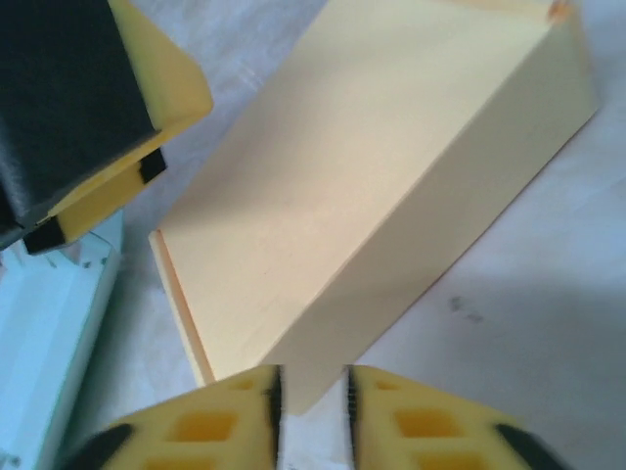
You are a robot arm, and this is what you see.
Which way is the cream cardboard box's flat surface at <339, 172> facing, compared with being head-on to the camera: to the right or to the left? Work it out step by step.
Normal (right, down, forward): x=-0.61, y=-0.34, z=-0.72
Result: left
